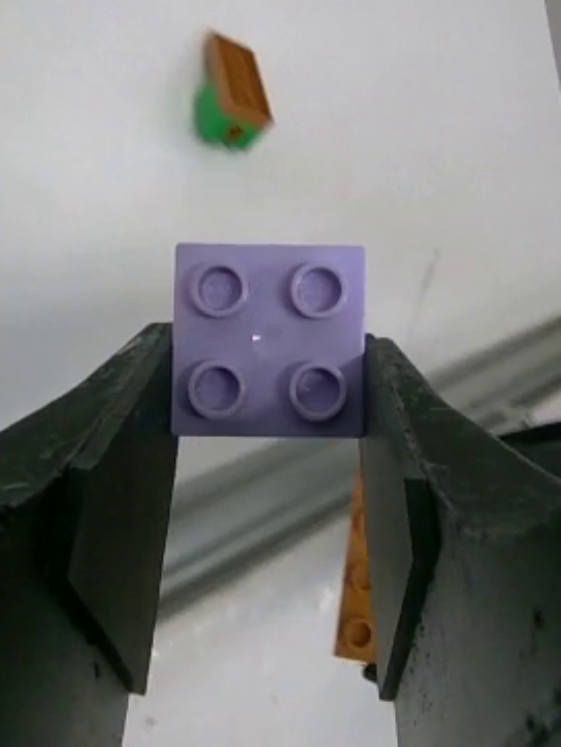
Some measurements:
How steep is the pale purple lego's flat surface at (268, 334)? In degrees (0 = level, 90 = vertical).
37°
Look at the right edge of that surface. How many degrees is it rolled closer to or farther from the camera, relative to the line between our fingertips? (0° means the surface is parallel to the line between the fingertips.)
Farther by 4°
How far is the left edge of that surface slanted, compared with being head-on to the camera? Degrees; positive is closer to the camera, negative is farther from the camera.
1
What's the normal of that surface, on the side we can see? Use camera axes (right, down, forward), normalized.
x=0.03, y=0.01, z=-1.00
